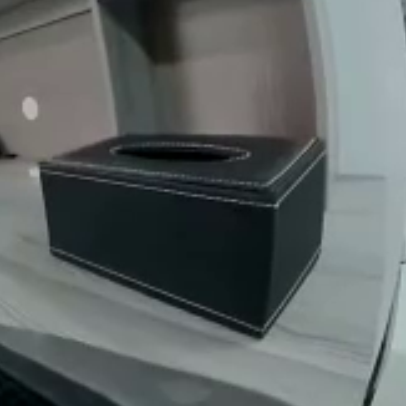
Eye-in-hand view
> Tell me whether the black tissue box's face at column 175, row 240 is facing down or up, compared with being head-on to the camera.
Down
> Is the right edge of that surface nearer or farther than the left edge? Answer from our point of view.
Nearer
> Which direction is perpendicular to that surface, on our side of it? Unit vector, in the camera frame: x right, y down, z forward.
[-0.47, 0.34, -0.82]
